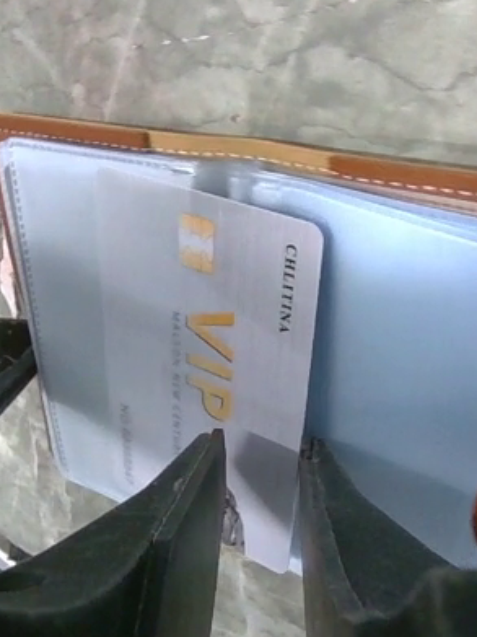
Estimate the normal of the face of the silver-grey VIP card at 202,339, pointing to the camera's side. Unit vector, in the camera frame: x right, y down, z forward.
(-0.58, 0.35, -0.73)
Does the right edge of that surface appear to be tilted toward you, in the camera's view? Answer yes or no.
yes
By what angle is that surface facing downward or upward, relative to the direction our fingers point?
23° upward
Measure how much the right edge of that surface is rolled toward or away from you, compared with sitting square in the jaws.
32° toward me
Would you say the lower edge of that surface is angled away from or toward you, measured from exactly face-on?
away from me
